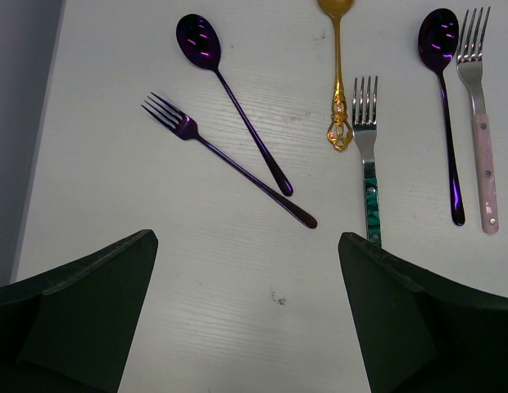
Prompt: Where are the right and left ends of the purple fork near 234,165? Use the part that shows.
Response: 316,226 and 146,99

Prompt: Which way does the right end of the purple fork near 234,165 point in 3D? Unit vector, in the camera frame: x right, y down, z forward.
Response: (0.80, 0.60, -0.08)

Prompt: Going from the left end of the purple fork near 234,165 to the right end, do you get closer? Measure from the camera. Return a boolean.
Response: True

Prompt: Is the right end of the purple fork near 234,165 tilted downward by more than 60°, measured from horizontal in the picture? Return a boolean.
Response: False

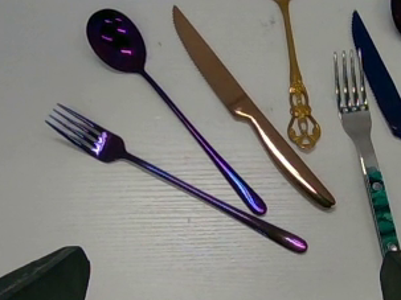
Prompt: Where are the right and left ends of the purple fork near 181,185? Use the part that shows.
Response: 306,249 and 48,116

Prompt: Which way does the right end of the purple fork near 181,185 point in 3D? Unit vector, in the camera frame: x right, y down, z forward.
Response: (0.87, 0.43, -0.25)

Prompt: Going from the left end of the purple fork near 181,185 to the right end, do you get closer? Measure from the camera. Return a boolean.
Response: True

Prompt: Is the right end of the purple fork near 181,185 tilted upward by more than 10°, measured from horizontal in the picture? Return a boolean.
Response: False

